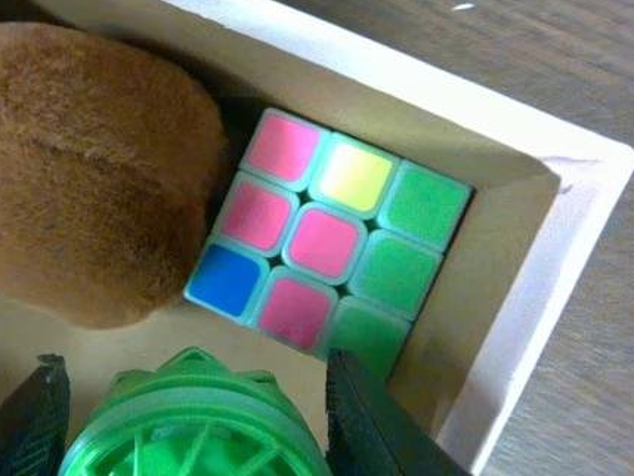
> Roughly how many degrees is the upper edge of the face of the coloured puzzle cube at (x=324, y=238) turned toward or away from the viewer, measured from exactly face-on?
1 deg away from the viewer.
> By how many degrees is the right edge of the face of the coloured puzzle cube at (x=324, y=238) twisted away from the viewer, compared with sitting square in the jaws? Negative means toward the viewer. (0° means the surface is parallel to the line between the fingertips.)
-9
